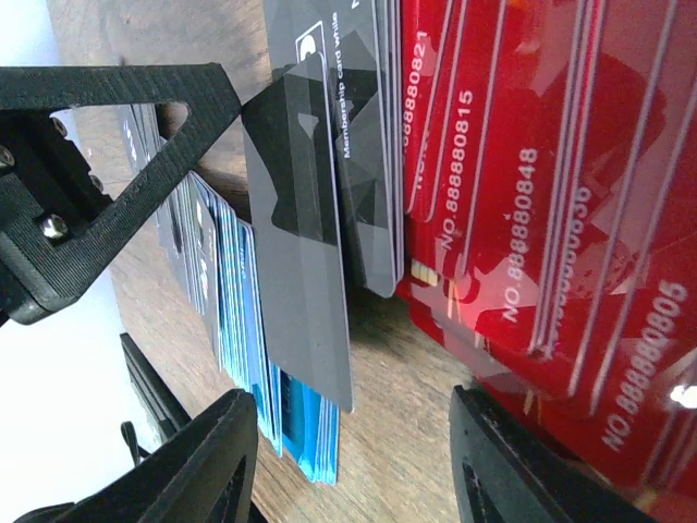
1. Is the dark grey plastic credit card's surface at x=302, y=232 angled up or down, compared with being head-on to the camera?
down
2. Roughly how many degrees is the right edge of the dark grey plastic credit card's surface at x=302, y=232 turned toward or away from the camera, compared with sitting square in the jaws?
toward by 55 deg
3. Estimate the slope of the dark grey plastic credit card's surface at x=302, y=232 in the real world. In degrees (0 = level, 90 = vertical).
6 deg
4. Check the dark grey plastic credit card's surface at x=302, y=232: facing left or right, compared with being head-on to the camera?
left
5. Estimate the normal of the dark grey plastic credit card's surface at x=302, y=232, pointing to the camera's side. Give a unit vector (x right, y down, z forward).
[-0.83, 0.14, -0.54]
